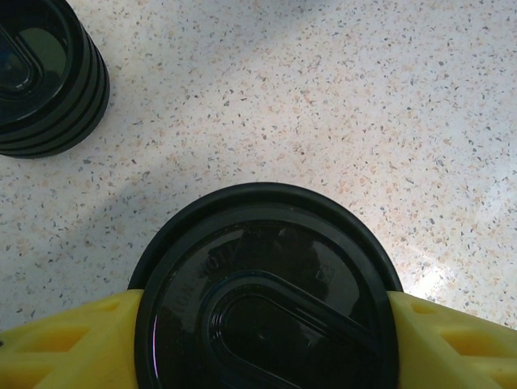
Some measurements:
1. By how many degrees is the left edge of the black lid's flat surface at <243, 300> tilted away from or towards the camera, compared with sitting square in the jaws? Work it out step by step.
Normal (right, down, forward): (0.05, -0.23, -0.97)
Line between the fingertips: (1.00, 0.00, -0.02)
Result: 4 degrees towards the camera.
